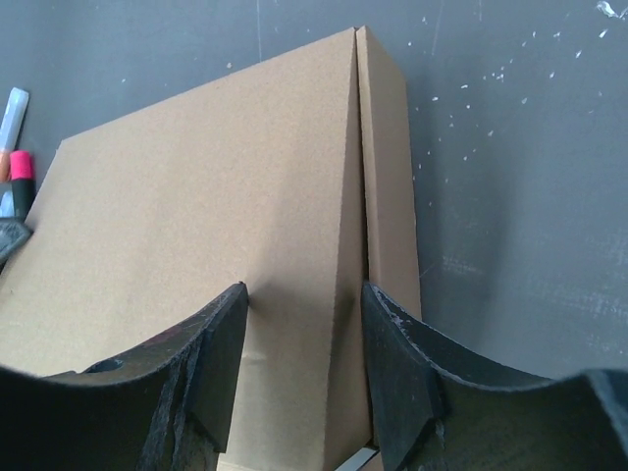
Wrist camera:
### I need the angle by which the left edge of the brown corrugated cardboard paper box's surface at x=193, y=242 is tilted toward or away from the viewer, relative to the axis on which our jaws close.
Away by 30 degrees

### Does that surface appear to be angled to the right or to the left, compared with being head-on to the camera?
Left

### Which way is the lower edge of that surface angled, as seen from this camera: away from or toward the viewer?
Toward

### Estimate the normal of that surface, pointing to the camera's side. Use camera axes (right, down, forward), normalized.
x=-0.48, y=-0.30, z=-0.82

